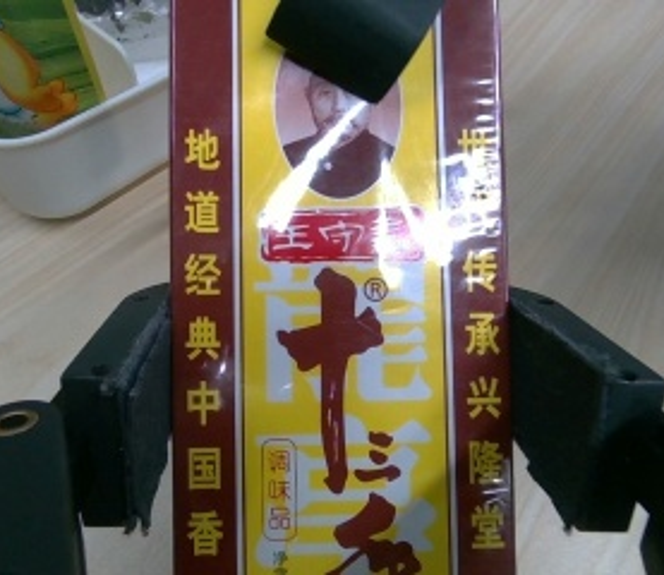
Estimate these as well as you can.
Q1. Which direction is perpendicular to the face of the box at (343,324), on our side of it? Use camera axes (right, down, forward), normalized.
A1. (0.13, -0.06, -0.99)

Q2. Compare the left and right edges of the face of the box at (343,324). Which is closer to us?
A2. left

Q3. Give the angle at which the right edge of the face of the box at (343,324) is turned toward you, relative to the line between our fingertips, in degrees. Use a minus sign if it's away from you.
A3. -3

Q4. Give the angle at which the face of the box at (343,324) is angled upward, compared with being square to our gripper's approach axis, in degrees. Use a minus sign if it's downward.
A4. 22

